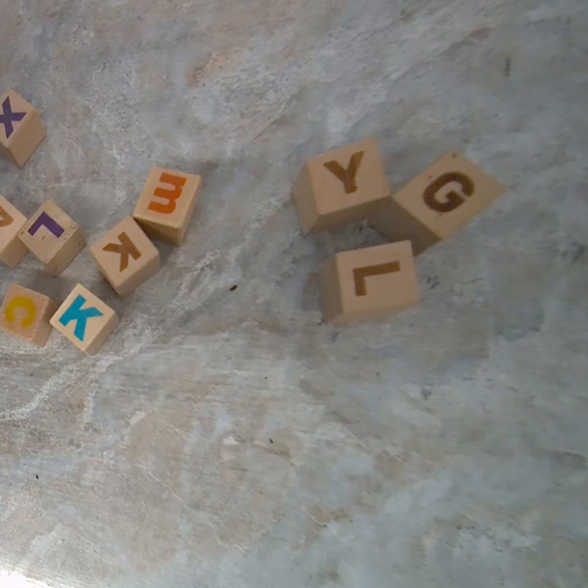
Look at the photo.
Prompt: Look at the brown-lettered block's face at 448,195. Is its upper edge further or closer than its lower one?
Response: Further

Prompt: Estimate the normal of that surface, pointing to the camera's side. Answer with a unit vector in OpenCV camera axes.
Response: (0.22, -0.23, -0.95)

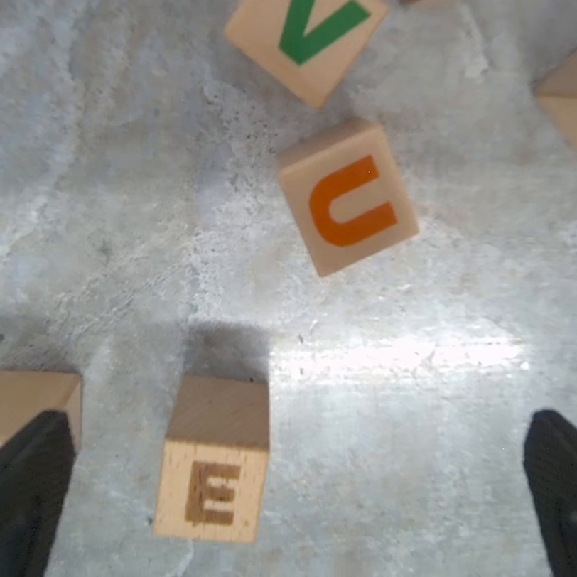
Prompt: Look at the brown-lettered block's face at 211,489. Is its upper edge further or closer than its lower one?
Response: Closer

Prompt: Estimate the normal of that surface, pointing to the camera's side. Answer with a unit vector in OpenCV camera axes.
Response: (0.03, 0.41, -0.91)

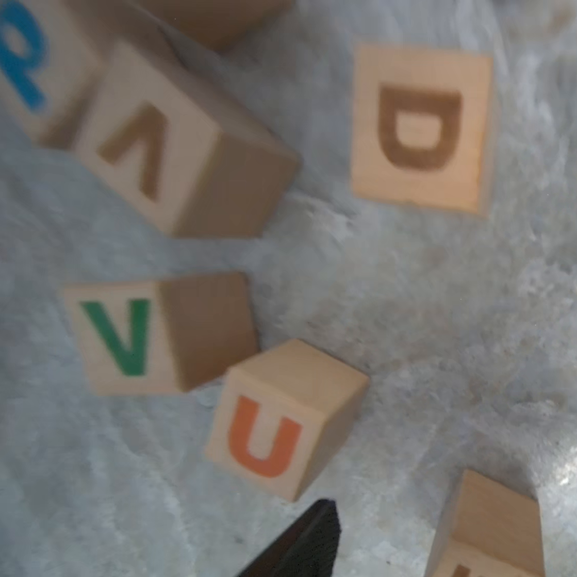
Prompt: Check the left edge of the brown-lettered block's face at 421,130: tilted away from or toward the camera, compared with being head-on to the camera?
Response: Away from the camera

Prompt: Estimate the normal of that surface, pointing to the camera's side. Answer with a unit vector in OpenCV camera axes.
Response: (-0.57, 0.15, -0.81)

